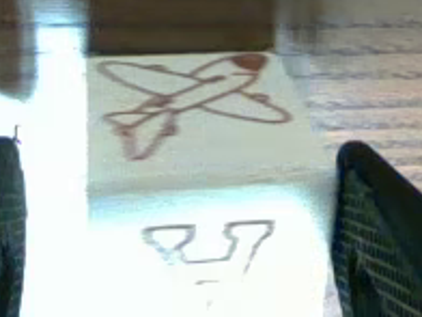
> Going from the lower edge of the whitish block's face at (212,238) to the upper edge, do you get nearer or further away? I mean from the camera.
nearer
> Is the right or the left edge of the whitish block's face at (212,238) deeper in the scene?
right
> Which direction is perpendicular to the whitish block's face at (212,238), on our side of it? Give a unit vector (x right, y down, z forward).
(0.14, 0.60, -0.79)
